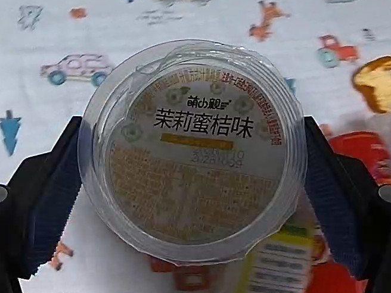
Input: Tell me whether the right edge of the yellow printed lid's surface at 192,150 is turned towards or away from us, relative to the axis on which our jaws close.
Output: Towards
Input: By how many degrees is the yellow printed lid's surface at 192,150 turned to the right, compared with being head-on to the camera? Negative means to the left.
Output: -8
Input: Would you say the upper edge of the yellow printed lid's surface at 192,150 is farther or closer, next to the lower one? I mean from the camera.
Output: Farther
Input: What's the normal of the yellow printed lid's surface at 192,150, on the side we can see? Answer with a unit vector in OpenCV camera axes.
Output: (-0.13, -0.16, -0.98)
